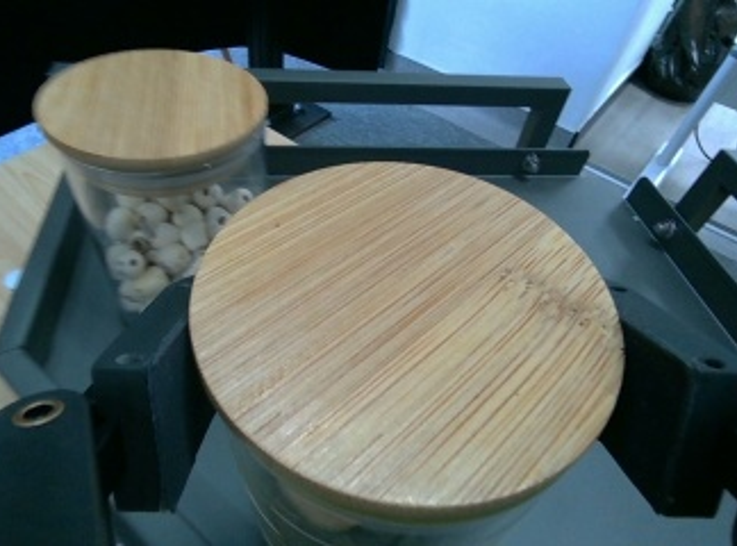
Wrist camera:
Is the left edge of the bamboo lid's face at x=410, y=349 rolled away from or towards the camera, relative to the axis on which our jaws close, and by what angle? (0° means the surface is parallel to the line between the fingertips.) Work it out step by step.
Normal (right, down, forward): x=0.08, y=-0.65, z=-0.75
Line between the fingertips: x=1.00, y=0.01, z=0.05
Result: 2° towards the camera
